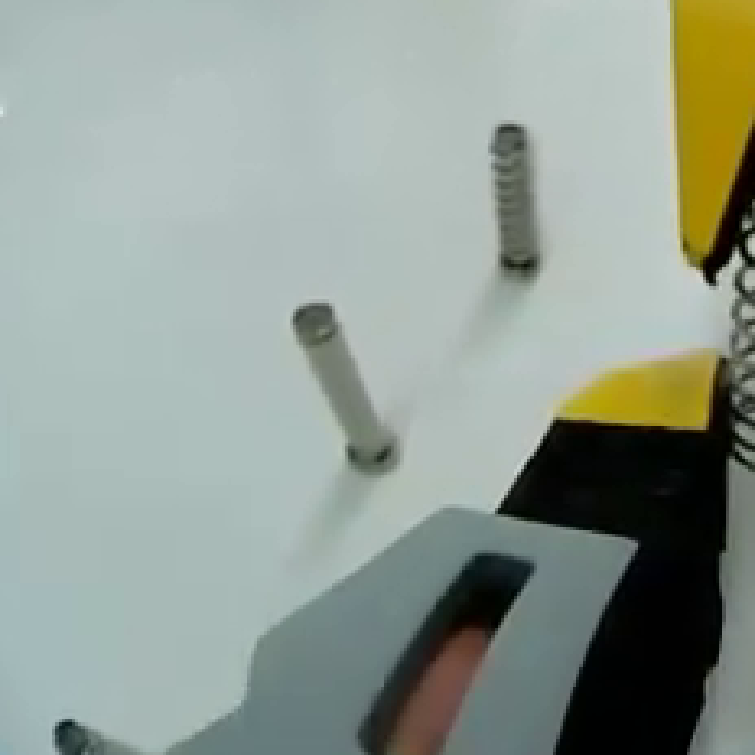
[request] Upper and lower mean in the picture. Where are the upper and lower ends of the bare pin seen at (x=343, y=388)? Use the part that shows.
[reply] (x=308, y=303) and (x=384, y=470)
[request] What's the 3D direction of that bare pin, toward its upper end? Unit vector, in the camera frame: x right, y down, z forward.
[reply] [-0.21, -0.61, -0.76]
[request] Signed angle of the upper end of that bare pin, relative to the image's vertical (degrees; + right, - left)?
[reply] -24
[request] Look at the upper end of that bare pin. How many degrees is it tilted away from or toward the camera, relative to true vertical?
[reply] 1° toward
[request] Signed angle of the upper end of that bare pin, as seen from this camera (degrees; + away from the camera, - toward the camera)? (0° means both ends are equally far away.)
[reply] -51
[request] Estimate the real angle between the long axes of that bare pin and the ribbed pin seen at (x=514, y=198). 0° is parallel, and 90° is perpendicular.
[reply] 1°
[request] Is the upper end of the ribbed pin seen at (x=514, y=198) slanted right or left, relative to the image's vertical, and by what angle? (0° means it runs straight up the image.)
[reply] 5° left
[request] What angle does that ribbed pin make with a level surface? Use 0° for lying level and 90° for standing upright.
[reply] 89°
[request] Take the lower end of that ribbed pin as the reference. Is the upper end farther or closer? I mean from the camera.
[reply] closer
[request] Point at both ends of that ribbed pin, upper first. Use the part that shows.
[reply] (x=508, y=124) and (x=521, y=272)
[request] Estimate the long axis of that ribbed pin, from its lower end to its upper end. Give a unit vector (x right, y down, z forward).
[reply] [-0.22, -0.60, -0.77]
